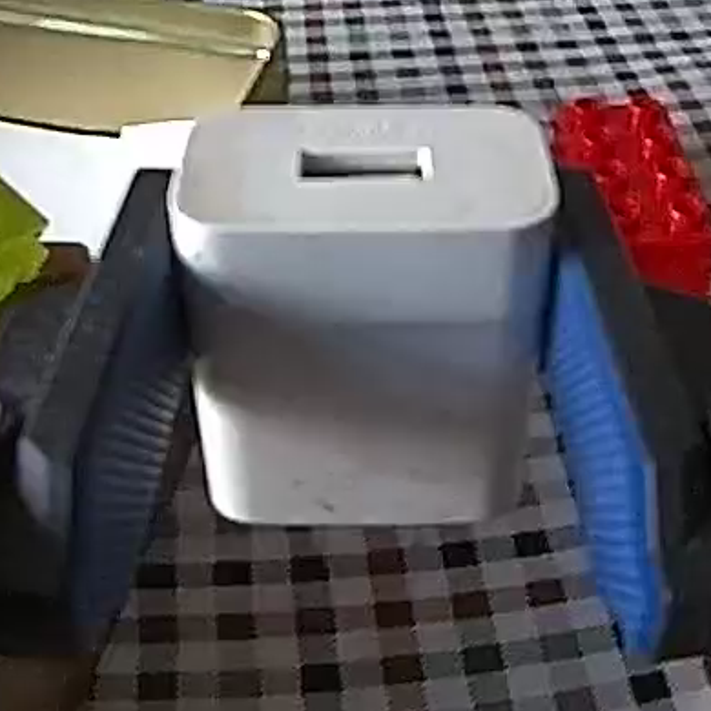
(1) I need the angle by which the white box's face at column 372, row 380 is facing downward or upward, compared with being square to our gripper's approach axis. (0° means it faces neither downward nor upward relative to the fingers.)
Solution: Down by 9°
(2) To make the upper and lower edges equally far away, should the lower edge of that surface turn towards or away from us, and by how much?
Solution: Turn it towards us by 48°
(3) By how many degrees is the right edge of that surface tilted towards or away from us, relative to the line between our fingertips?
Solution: Towards by 2°
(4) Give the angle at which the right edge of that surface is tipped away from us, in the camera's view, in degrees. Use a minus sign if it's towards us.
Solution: -1
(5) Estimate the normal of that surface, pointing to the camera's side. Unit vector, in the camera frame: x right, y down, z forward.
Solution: [-0.02, 0.73, -0.68]
